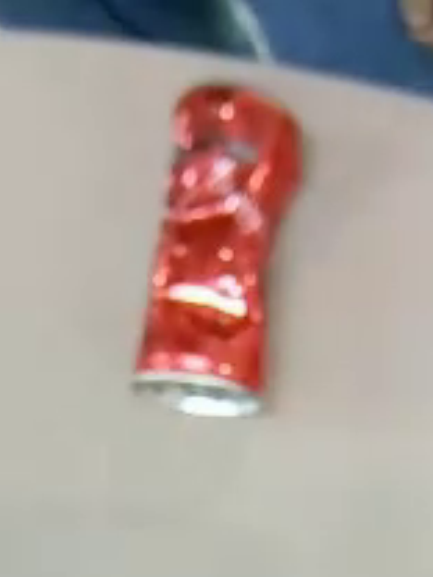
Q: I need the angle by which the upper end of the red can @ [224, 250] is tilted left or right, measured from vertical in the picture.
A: Right by 7 deg.
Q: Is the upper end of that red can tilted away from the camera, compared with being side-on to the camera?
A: Yes.
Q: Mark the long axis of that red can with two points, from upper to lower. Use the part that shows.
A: [243, 88] and [203, 413]
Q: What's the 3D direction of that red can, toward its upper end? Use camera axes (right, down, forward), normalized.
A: [0.12, -0.93, 0.34]
